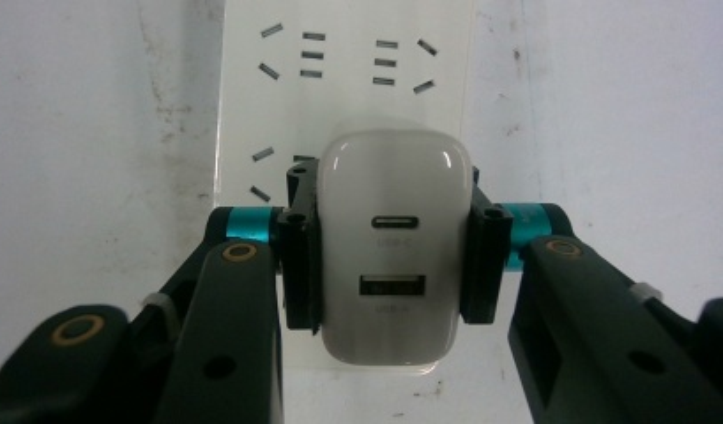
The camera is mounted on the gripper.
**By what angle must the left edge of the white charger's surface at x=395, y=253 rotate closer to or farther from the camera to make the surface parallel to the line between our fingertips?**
turn it closer to the camera by 1°

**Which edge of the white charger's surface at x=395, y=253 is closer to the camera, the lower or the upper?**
upper

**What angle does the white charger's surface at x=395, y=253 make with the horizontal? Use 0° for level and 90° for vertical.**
8°

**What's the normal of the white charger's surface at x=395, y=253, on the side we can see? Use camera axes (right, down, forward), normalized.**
[0.02, 0.20, -0.98]

